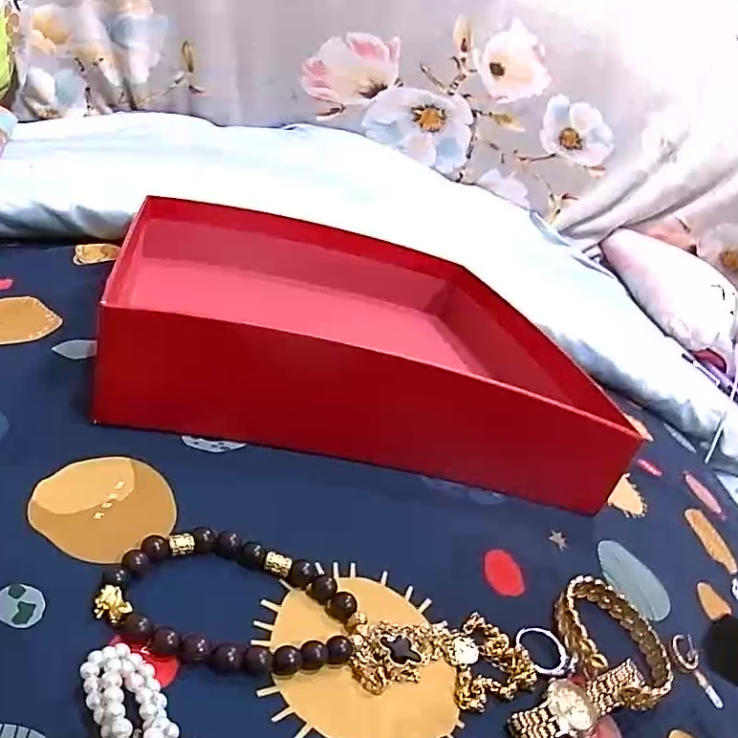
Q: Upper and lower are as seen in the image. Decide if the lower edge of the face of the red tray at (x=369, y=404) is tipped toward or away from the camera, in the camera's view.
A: Away.
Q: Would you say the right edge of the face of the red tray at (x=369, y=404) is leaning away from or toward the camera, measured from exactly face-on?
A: Away.
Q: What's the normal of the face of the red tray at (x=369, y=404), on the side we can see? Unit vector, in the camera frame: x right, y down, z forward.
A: (0.22, 0.46, -0.86)
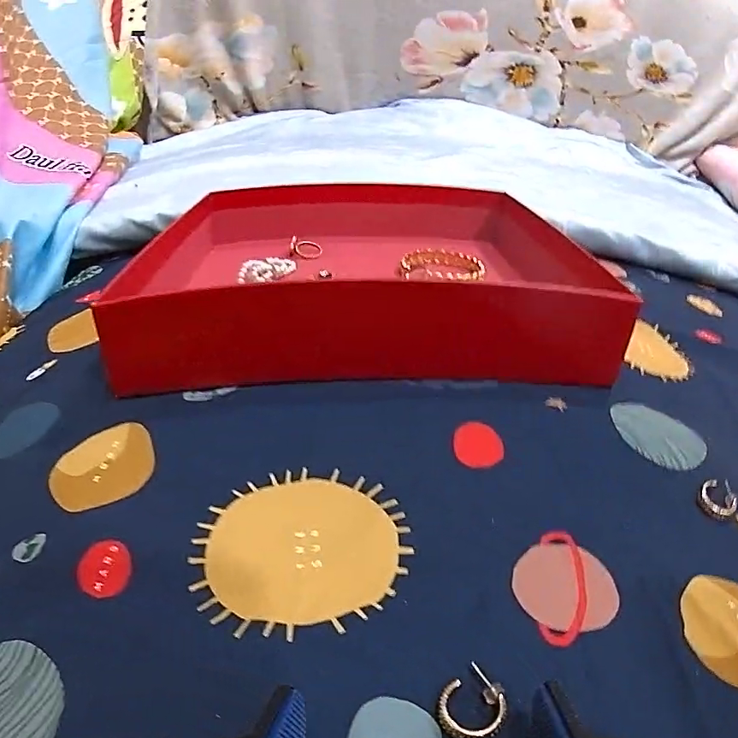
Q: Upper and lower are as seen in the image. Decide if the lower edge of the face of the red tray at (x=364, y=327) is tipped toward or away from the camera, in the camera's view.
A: Away.
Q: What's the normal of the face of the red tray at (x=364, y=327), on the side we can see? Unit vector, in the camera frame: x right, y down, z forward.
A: (0.06, 0.51, -0.86)
